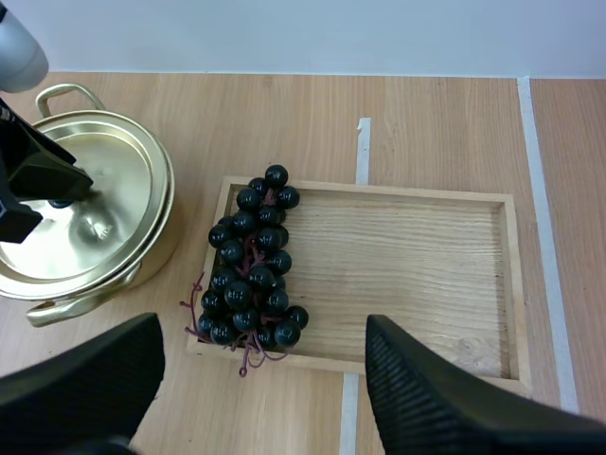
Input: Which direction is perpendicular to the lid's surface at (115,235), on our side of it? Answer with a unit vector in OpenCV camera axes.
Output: x=-0.10, y=-0.37, z=-0.92
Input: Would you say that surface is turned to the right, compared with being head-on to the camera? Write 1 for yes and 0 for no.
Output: 0
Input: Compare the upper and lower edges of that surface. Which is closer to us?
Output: Lower.
